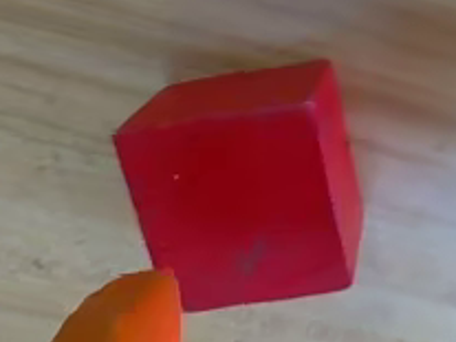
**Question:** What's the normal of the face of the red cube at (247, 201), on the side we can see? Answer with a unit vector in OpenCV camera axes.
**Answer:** x=-0.19, y=0.35, z=-0.92

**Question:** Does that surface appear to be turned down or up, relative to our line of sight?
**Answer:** Down

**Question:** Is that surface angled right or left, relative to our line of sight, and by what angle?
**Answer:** Left by 10°

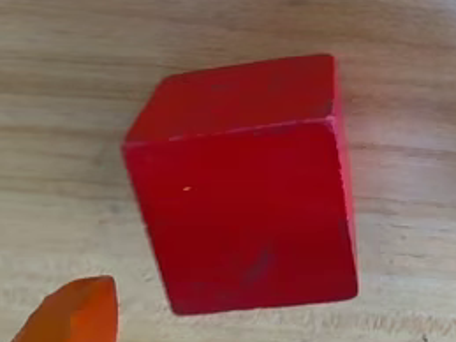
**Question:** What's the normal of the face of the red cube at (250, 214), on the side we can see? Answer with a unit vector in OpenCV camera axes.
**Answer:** x=-0.14, y=0.45, z=-0.88

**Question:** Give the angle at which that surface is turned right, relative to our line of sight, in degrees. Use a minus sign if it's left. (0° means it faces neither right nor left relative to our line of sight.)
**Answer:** -7

